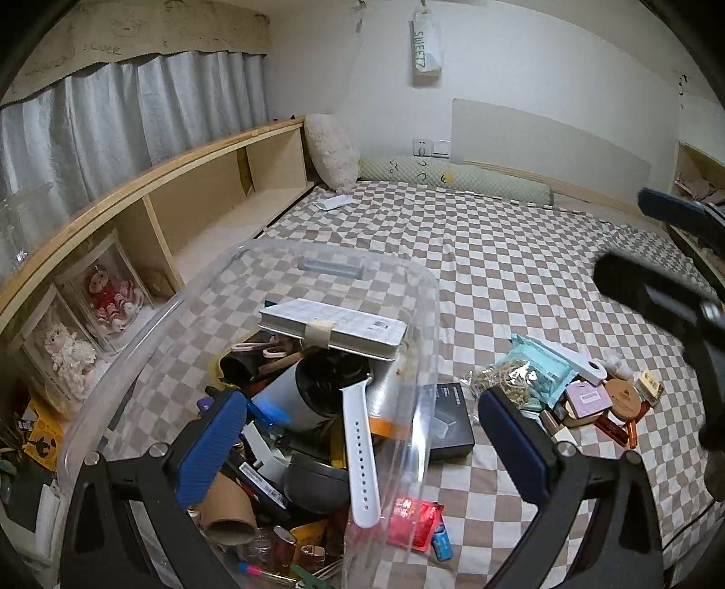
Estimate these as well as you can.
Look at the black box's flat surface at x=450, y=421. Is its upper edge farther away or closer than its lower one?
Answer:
Farther away.
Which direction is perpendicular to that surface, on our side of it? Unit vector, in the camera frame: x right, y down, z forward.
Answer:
x=-0.02, y=-0.81, z=-0.58
